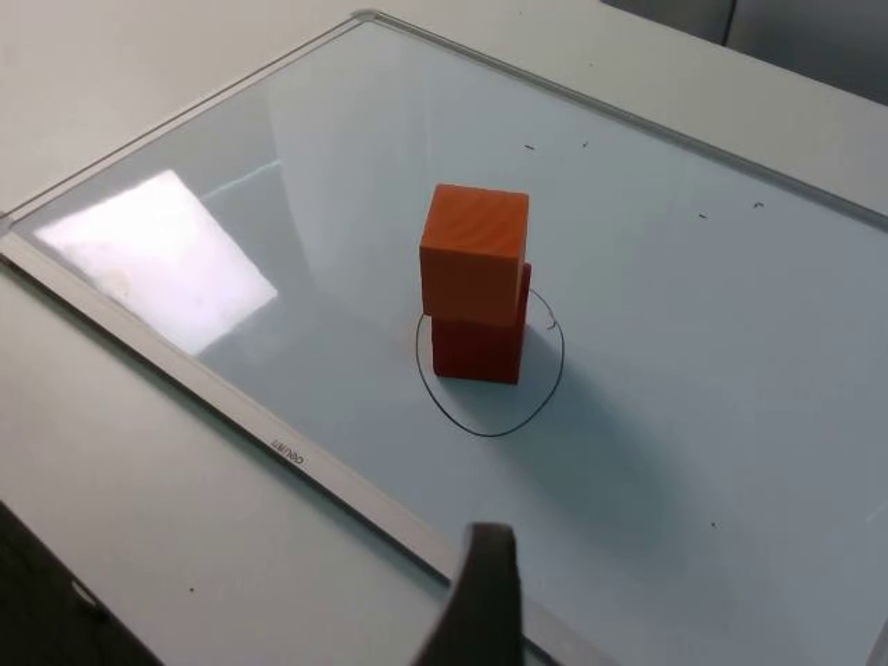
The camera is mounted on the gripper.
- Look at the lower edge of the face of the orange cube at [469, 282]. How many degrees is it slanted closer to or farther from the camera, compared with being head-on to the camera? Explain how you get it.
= Normal (right, down, forward): (-0.20, 0.71, -0.67)
Result: farther from the camera by 43 deg
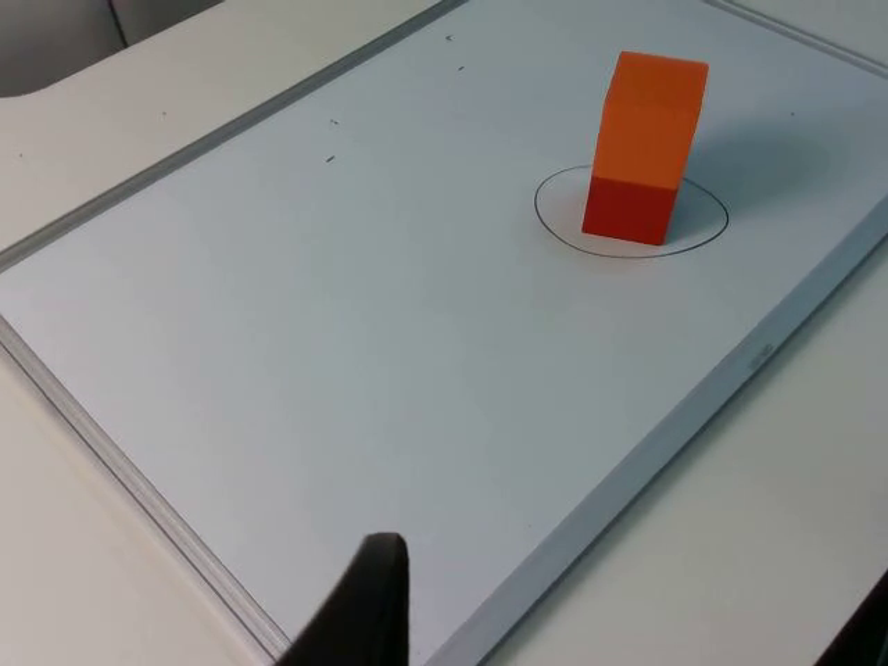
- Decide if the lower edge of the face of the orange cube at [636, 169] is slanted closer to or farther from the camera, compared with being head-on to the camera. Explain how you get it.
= Normal (right, down, forward): (-0.28, 0.77, -0.58)
Result: farther from the camera
